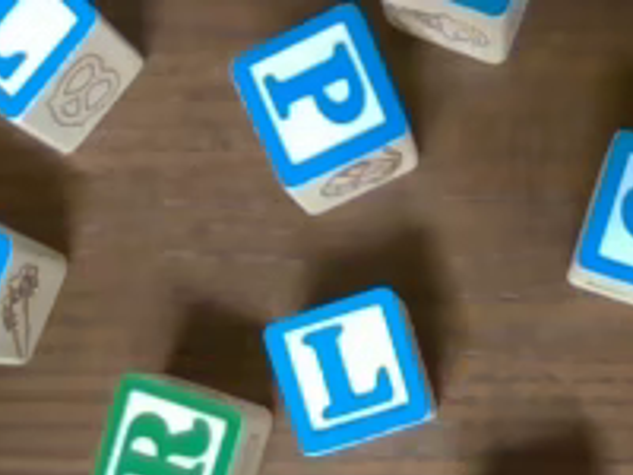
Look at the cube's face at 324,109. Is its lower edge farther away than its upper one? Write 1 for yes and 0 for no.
0
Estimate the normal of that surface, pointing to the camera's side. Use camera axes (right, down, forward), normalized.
x=-0.18, y=-0.14, z=-0.97
